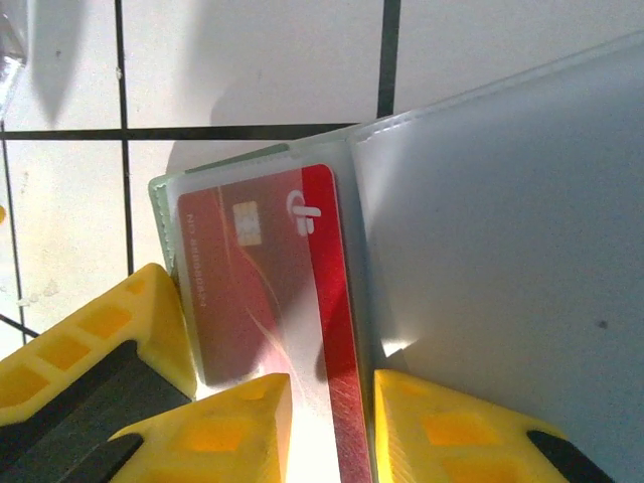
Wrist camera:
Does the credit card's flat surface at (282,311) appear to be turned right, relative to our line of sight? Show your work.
Normal (right, down, forward): x=-0.50, y=0.19, z=-0.84
Result: no
